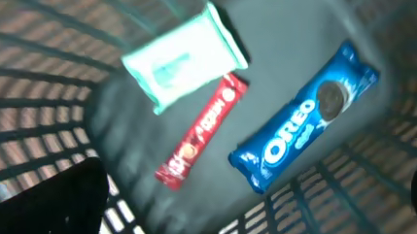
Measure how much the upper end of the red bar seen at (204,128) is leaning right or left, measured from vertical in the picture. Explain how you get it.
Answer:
Ends: upper (239,77); lower (166,185)
Result: 34 deg right
